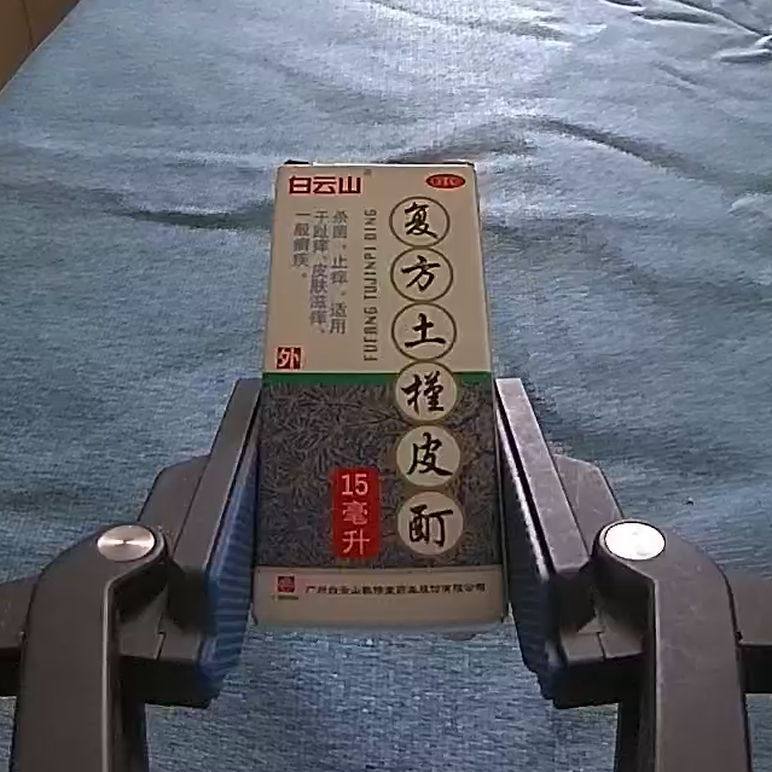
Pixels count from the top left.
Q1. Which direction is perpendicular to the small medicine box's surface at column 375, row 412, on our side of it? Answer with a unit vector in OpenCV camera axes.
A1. [0.05, -0.28, -0.96]

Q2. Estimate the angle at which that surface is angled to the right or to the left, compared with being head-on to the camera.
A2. To the right by 2 degrees

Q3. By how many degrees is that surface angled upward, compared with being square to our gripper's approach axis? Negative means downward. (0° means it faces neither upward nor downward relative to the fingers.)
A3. 45

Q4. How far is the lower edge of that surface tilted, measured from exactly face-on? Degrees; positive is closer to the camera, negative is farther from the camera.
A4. 14

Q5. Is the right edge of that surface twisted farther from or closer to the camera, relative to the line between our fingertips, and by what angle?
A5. Farther from the camera by 1 degree

